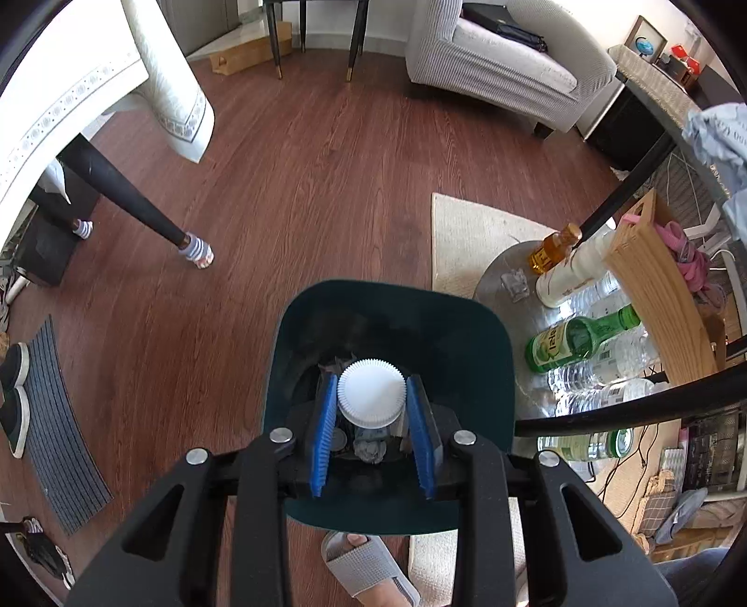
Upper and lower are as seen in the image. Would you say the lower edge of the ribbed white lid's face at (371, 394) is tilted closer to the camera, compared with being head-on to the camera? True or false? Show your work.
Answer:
Normal (right, down, forward): [0.07, -0.59, -0.80]
Result: true
